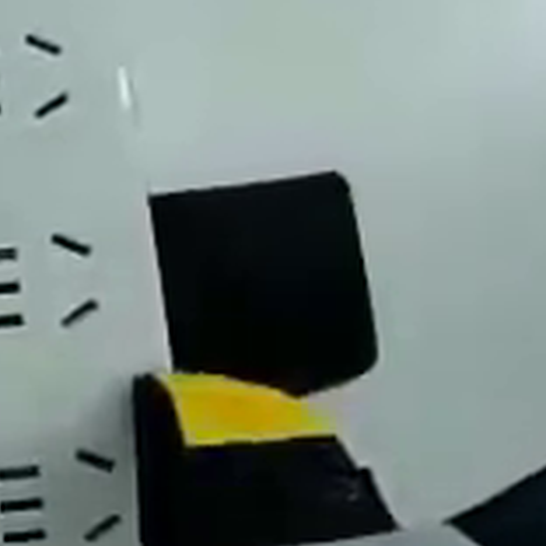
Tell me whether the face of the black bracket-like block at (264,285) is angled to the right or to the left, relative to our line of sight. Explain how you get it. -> Normal (right, down, forward): x=0.48, y=-0.15, z=-0.87
Result: To the right
